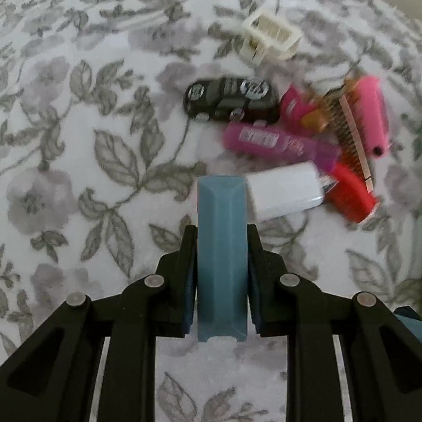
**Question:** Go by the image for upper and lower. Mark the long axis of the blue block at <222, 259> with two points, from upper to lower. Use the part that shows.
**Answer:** <221, 176> and <222, 341>

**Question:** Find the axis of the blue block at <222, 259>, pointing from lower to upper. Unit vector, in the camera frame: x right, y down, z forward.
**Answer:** [0.00, -0.99, 0.14]

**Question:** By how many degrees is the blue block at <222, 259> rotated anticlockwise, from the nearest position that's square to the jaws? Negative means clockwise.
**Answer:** 0

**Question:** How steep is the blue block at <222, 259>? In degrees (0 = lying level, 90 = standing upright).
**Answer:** 3 degrees.

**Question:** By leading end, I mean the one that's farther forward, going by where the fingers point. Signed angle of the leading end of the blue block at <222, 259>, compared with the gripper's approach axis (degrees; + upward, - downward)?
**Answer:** 57

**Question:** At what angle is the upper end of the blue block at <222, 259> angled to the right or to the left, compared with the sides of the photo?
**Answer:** 0 degrees.

